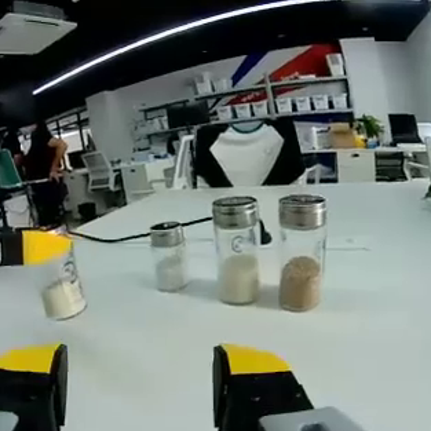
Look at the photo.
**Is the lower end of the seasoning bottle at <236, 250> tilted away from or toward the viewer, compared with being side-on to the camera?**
Away.

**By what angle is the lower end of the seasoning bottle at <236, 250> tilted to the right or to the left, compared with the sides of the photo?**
Right by 1°.

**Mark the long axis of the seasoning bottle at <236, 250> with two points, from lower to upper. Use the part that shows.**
<236, 304> and <234, 196>

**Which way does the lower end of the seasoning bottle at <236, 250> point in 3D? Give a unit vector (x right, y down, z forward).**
(0.07, 0.97, 0.24)

